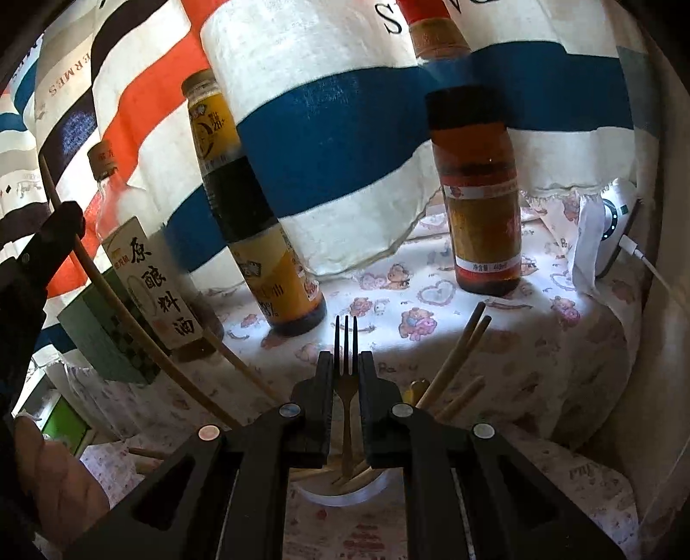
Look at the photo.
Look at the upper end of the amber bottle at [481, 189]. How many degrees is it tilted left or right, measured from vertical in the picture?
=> left by 8°
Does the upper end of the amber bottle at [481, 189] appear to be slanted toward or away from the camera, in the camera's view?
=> toward the camera
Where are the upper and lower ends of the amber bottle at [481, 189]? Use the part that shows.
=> [459, 86] and [487, 295]
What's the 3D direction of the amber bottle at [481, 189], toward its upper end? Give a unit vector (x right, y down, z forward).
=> [-0.24, -0.89, -0.38]
